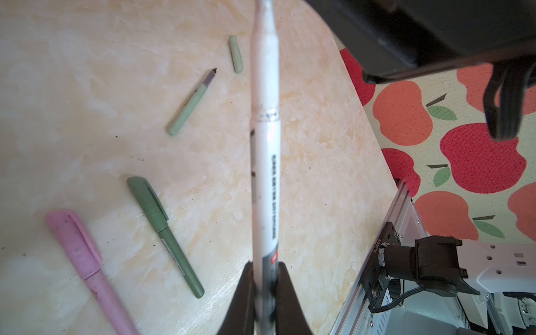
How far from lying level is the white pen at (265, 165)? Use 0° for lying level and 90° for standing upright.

27°

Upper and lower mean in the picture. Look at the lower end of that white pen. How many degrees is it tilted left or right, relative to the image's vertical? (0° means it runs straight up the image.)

0°

